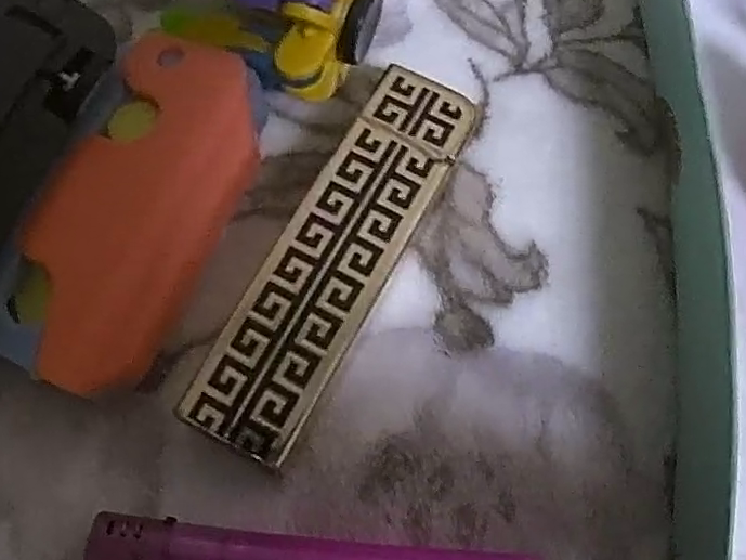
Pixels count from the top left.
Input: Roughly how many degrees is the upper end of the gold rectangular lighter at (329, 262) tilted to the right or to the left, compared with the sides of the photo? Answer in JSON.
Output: {"direction": "right", "degrees": 31}
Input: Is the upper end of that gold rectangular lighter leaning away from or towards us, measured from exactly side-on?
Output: Away
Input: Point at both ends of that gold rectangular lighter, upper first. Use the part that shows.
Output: (439, 80) and (222, 446)
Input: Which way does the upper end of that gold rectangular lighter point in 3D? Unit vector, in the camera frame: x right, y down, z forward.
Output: [0.47, -0.83, 0.31]
